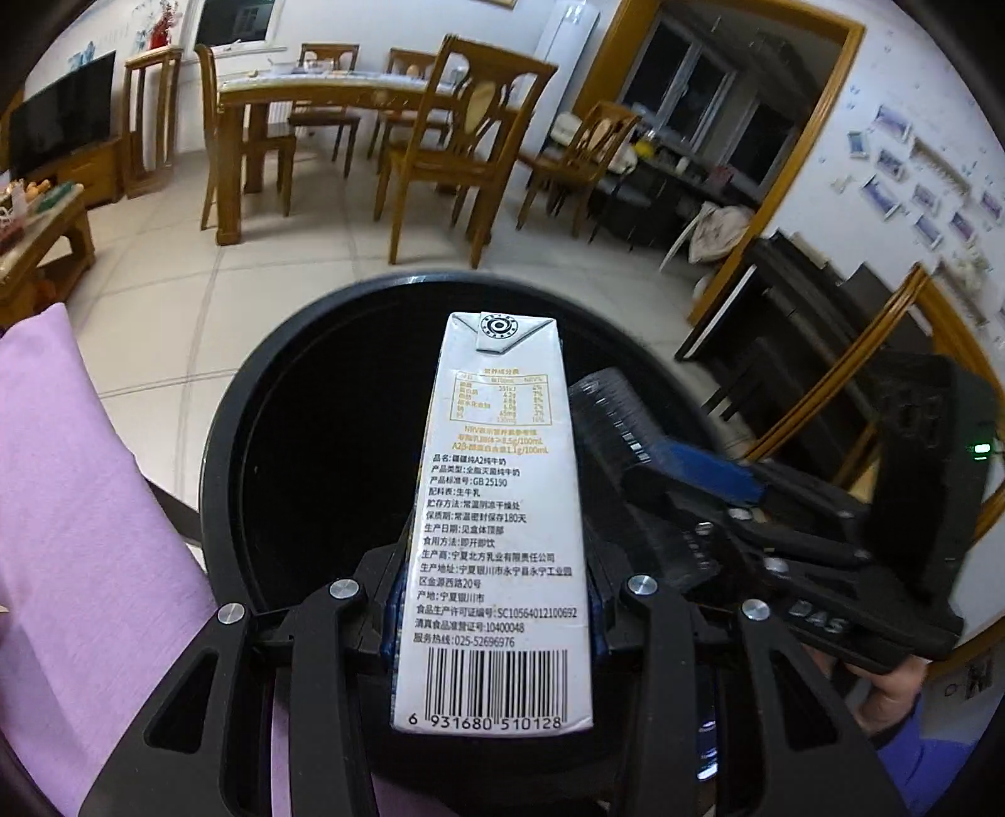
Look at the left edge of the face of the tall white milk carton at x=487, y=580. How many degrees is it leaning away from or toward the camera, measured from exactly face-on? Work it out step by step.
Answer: Normal (right, down, forward): (0.08, -0.66, -0.75)
Result: 3 deg toward
